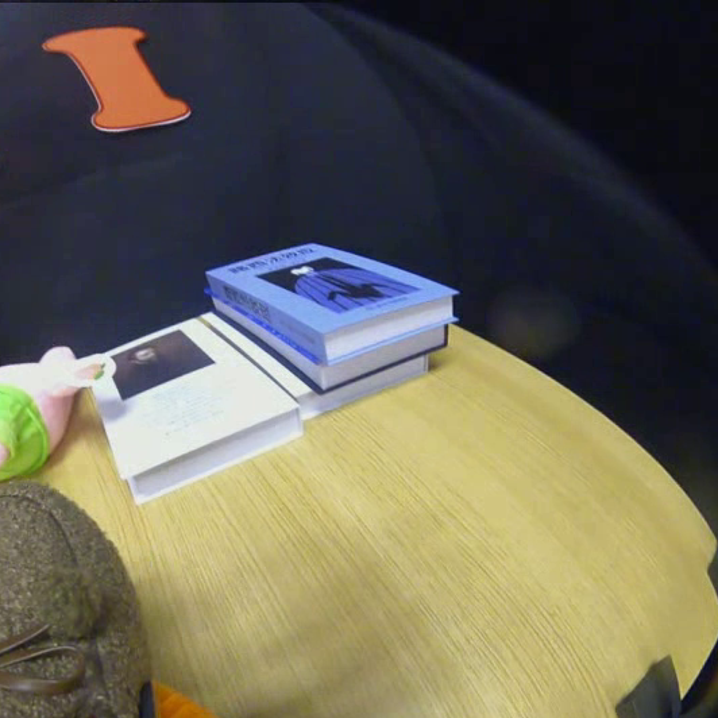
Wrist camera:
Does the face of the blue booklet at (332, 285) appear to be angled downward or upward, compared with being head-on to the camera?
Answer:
Upward.
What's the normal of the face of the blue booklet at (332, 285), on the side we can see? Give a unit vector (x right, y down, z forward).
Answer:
[-0.06, -0.83, -0.55]
